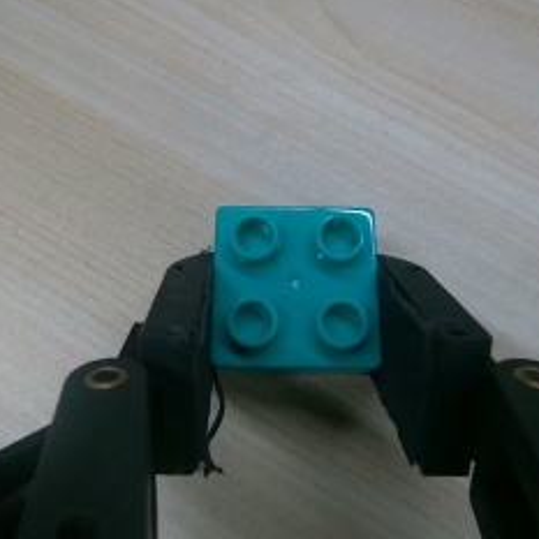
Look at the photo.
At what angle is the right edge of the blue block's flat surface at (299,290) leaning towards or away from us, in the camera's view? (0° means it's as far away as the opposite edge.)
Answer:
6 deg away from us.
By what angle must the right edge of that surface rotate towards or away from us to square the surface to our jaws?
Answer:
0 deg.
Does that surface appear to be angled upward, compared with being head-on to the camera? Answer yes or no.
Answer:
Yes.
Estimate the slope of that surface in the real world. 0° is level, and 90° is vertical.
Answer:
3 deg.
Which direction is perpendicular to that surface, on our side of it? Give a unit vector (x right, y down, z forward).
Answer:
[0.04, -0.25, -0.97]
